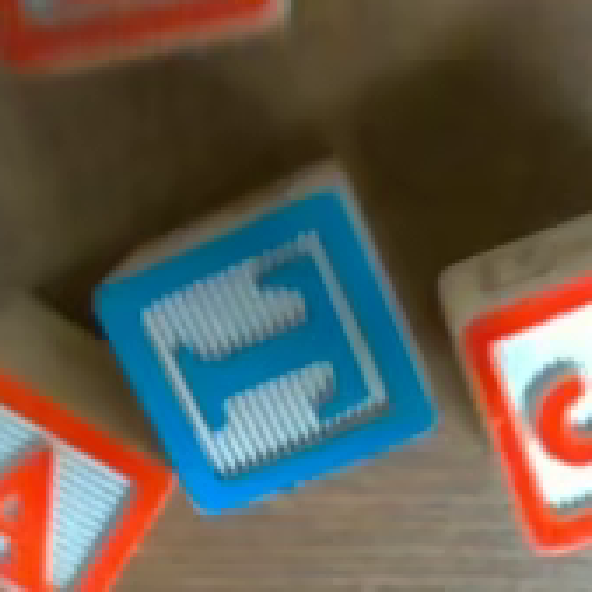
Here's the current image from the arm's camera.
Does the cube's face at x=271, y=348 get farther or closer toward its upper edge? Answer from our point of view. closer
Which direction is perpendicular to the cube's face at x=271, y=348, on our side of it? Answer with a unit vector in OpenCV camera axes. (-0.02, 0.20, -0.98)
